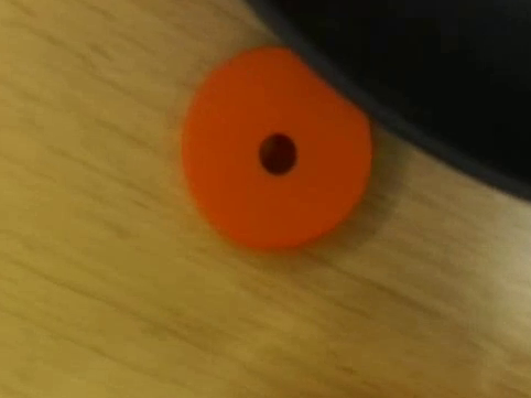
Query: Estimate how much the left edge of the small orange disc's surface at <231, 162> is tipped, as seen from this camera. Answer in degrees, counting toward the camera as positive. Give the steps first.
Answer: Normal (right, down, forward): (-0.06, 0.08, -1.00)
Result: -6
